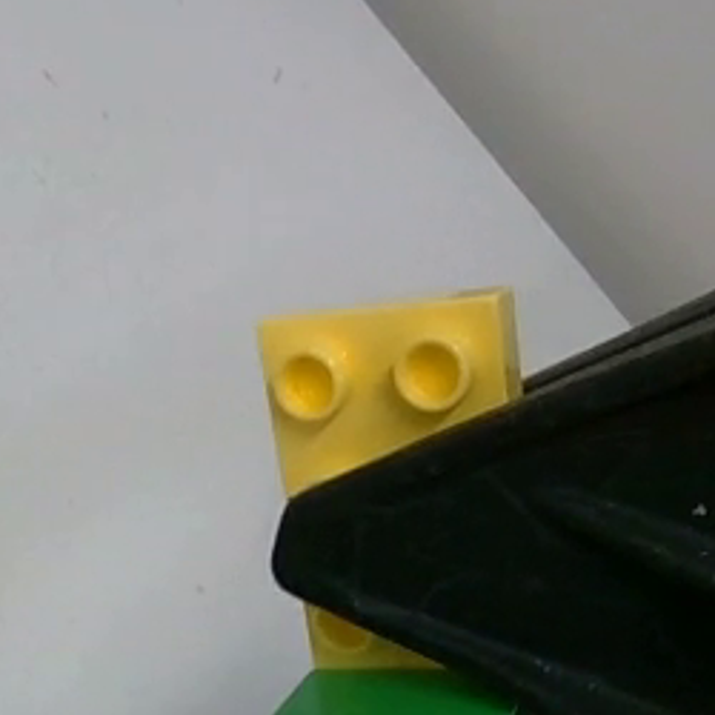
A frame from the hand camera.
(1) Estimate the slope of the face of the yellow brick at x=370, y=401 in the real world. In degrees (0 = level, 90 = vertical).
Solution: 62 deg
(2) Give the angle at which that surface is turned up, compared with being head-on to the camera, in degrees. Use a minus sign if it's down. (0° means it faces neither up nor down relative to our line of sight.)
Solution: -3
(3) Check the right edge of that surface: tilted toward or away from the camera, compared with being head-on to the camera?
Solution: toward
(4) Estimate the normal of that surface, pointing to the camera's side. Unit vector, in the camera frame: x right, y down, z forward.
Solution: [-0.27, 0.01, -0.96]
